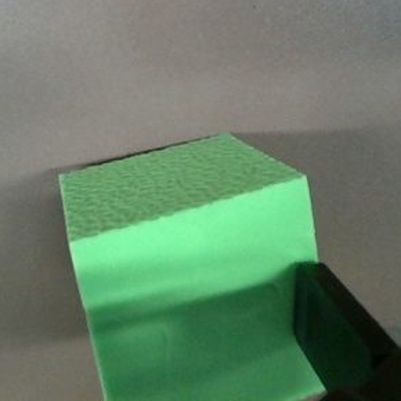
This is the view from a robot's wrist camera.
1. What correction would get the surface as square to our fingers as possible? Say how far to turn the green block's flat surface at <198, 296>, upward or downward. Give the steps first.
Normal (right, down, forward): (0.28, 0.29, -0.91)
Fingers: (-0.04, -0.31, 0.95)
Result: 0 deg
